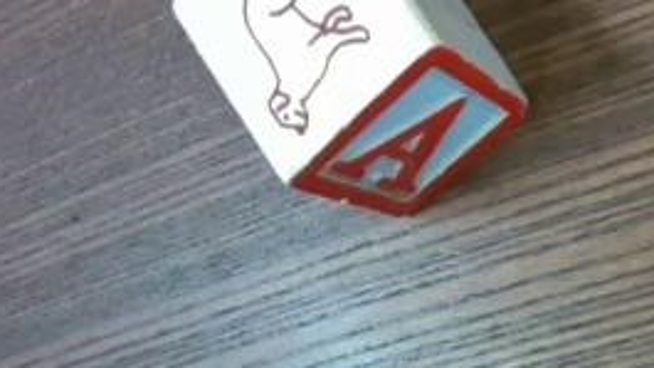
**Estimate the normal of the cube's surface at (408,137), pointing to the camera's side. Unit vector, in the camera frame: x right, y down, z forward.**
(0.43, 0.76, -0.49)

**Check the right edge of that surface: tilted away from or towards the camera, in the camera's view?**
away from the camera

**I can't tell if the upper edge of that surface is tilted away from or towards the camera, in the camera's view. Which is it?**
towards the camera

